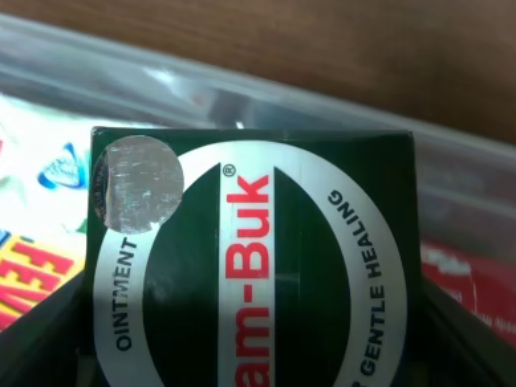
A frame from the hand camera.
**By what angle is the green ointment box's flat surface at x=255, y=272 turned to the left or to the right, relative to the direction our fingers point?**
4 deg right

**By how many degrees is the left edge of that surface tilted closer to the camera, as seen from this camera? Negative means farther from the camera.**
3

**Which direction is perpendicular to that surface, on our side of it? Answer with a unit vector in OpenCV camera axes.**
x=0.06, y=-0.04, z=-1.00

